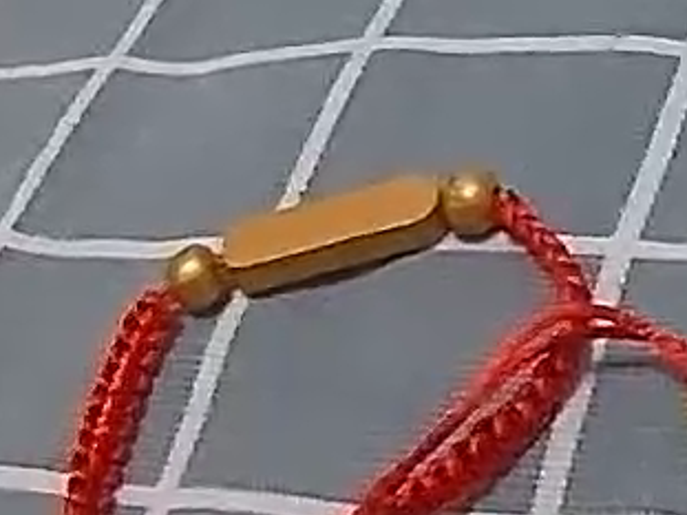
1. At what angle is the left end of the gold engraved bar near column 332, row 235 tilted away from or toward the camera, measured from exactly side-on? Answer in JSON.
{"direction": "away", "degrees": 15}
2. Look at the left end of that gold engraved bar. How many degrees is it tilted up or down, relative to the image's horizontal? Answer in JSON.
{"direction": "down", "degrees": 15}
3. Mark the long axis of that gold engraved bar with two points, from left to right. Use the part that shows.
column 222, row 267 and column 443, row 206
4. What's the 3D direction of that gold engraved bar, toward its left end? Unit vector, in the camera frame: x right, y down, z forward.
x=-0.94, y=0.23, z=0.25
